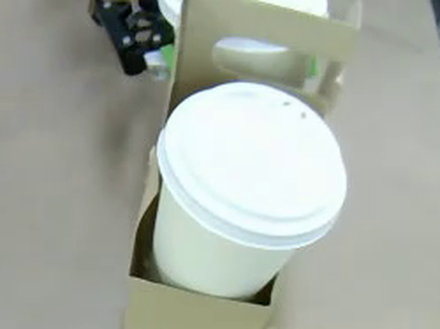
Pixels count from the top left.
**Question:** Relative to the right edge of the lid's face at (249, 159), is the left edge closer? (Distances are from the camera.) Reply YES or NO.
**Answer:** YES

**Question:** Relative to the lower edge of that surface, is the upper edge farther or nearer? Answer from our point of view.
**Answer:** farther

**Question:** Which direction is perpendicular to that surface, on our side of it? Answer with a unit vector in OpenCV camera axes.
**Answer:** x=0.21, y=-0.58, z=-0.79

